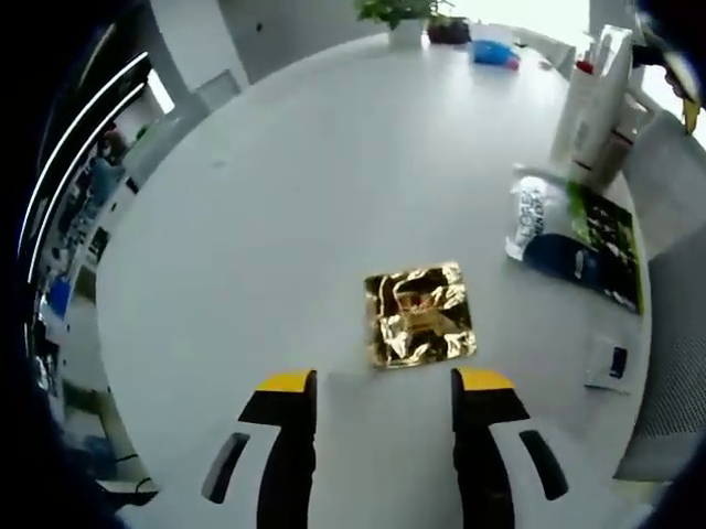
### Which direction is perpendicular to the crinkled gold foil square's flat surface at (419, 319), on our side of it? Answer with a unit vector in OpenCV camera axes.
x=-0.24, y=-0.47, z=-0.85

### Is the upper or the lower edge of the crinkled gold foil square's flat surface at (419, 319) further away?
upper

